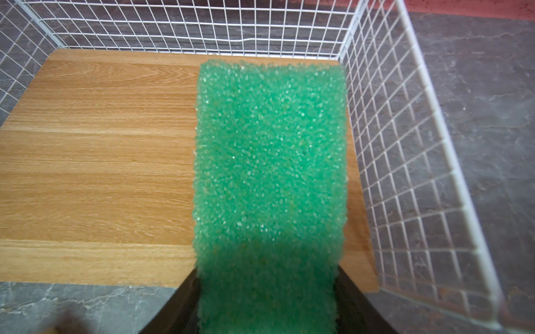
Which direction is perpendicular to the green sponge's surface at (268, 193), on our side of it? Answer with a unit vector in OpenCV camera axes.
[-0.01, -0.05, -1.00]
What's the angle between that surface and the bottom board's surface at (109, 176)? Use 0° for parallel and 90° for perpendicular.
19°
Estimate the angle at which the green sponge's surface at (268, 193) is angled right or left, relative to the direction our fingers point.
left by 2°
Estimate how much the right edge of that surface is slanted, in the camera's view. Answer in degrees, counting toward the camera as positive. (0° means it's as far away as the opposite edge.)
0
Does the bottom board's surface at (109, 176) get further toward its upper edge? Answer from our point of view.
yes
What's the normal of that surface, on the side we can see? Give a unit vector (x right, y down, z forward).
[0.03, -0.38, -0.93]
